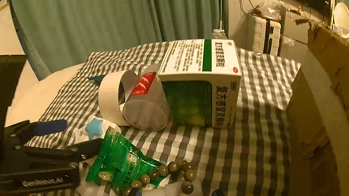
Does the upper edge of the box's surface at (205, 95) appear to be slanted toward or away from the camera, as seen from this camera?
Toward
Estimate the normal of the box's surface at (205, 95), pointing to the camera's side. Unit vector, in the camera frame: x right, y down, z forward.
x=-0.15, y=0.72, z=-0.68
